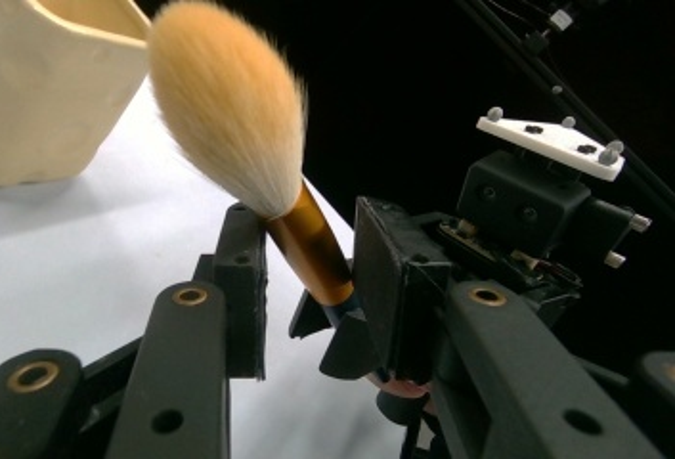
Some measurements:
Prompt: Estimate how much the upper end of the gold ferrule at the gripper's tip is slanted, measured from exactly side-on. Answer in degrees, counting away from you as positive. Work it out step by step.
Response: Ends: upper x=283, y=194; lower x=341, y=303
Axis, lower to upper (right, down, forward): x=-0.35, y=-0.75, z=-0.56
Result: -36

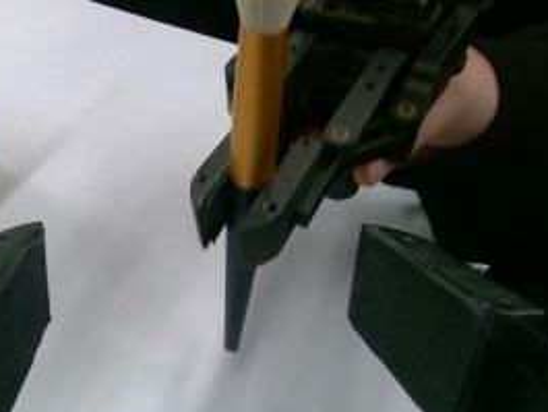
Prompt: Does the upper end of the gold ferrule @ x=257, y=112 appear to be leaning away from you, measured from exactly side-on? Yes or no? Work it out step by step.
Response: Ends: upper x=264, y=27; lower x=250, y=189
Axis, lower to upper (right, down, forward): x=0.10, y=-0.77, z=-0.63
Result: no

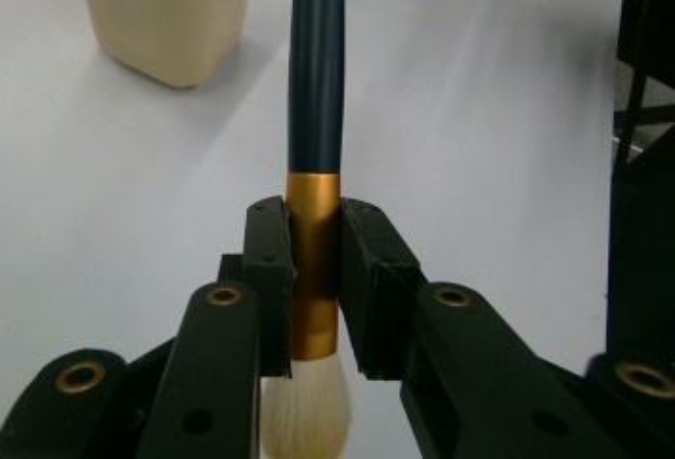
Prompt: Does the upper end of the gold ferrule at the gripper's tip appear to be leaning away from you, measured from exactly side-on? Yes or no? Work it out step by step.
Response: Ends: upper x=318, y=173; lower x=314, y=360
Axis, lower to upper (right, down, forward): x=0.03, y=-0.97, z=-0.26
Result: no

